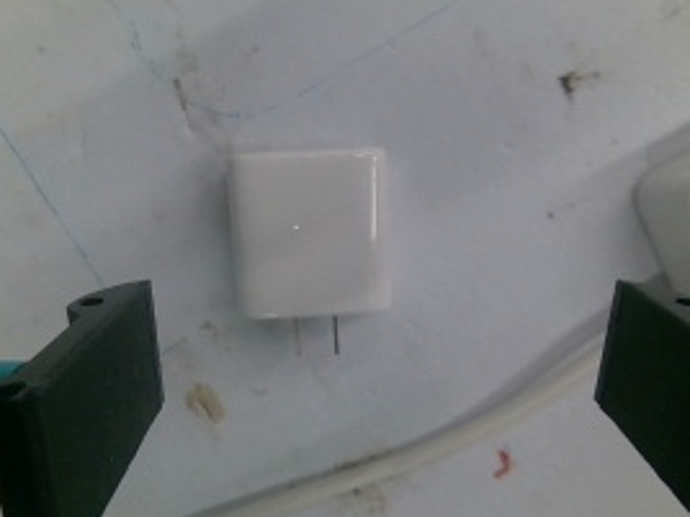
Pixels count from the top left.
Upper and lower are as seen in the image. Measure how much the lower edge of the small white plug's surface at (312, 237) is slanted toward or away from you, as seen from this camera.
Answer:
away by 6°
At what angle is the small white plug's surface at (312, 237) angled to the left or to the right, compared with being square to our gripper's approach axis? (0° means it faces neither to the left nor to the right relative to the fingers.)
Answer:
right by 4°
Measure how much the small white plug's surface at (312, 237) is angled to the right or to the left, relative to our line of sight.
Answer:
right by 2°
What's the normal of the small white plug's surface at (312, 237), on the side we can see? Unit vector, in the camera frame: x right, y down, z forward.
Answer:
x=0.09, y=0.15, z=-0.99
